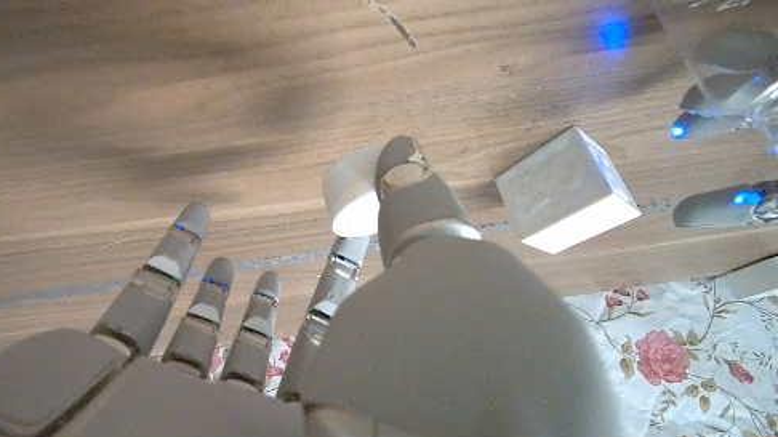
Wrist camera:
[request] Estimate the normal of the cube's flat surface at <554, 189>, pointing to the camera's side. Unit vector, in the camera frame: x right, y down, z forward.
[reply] (-0.65, -0.24, -0.72)
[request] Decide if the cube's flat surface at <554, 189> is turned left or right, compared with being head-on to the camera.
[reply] left
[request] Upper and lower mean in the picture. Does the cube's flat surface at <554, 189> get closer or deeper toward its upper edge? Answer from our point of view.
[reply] deeper
